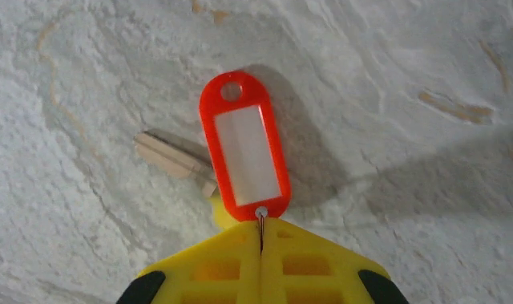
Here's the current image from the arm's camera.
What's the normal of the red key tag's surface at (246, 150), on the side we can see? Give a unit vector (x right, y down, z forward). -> x=0.00, y=0.24, z=-0.97
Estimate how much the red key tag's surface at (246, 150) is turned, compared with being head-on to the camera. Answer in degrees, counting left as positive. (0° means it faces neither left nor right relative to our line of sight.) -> 2
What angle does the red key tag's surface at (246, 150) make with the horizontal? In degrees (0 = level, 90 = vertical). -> 5 deg.
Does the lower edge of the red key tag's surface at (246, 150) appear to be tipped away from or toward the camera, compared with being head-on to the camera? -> Away.
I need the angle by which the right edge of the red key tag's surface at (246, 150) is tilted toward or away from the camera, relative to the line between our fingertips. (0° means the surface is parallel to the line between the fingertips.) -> 0 deg.
